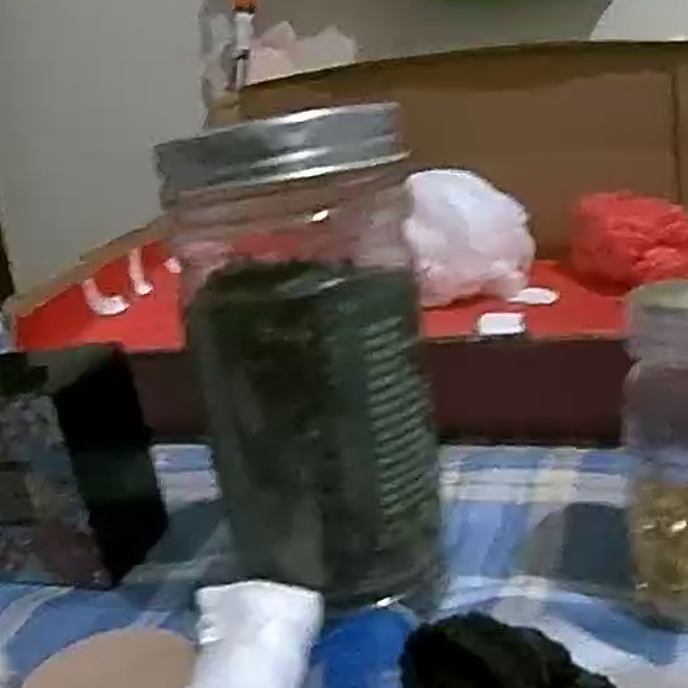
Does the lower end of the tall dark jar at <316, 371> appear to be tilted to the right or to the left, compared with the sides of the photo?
right
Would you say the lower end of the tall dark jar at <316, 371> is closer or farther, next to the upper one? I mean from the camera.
farther
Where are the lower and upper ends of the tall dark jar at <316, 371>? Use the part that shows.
<366, 626> and <275, 115>
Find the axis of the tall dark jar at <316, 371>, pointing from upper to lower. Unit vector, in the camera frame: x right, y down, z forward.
x=0.16, y=0.95, z=0.28
